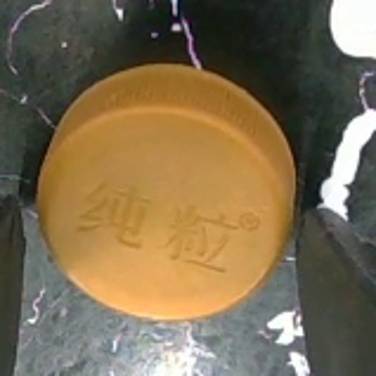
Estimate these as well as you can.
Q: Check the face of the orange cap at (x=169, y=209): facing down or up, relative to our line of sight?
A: Down.
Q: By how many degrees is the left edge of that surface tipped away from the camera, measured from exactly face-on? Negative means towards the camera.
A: 8
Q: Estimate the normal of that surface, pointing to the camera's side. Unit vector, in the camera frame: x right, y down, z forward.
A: (-0.10, 0.47, -0.88)
